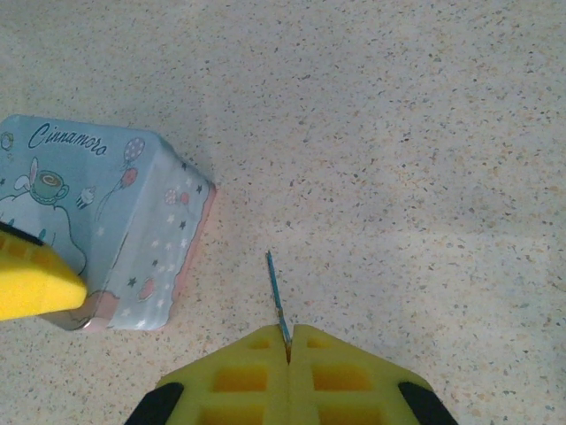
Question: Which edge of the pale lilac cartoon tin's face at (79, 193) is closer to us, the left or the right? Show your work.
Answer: Normal (right, down, forward): [-0.32, -0.31, -0.89]
Result: Right

